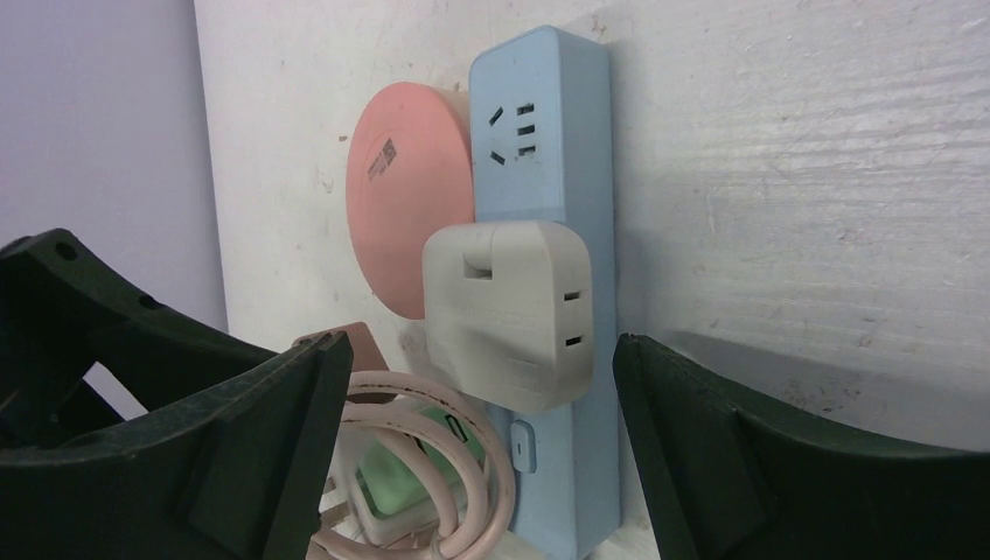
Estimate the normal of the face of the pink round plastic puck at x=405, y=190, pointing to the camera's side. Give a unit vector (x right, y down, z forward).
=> (-0.73, 0.14, -0.67)
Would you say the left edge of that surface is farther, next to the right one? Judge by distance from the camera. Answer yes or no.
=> Yes.
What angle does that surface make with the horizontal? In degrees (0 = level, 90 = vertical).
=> 3 deg.
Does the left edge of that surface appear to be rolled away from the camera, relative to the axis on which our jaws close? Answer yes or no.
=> Yes.
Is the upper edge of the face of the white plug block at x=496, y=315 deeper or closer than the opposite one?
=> Closer.
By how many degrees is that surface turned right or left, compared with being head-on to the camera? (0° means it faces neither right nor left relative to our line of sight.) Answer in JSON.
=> {"direction": "left", "degrees": 50}
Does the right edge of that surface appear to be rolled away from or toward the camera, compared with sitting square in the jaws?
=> Toward.
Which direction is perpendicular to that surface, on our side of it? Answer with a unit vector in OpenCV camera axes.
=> (-0.76, 0.08, -0.65)
